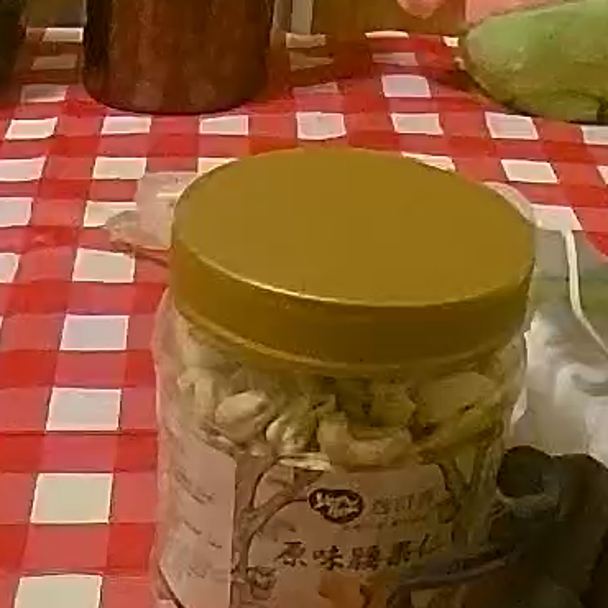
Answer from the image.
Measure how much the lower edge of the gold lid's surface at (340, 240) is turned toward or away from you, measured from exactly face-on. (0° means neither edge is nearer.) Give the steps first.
Normal (right, down, forward): [0.06, -0.85, -0.52]
Result: Toward by 62°
